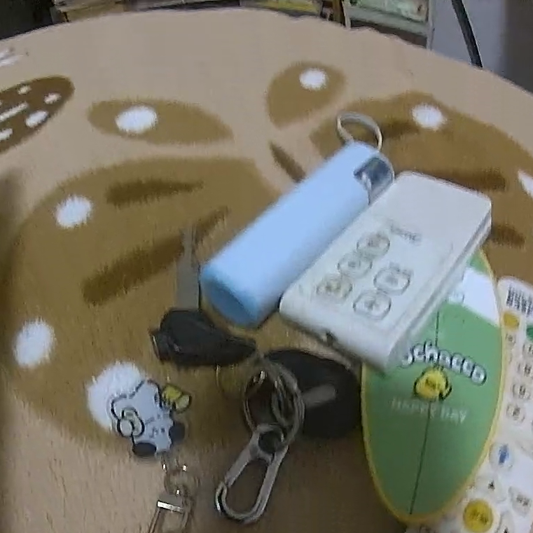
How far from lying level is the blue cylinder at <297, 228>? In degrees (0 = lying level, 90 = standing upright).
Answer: 0°
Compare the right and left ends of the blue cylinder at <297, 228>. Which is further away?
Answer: the right end
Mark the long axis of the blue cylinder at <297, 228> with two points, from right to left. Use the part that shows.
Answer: <381, 151> and <213, 309>
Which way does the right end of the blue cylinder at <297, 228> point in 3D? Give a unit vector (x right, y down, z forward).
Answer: [0.62, -0.63, 0.47]
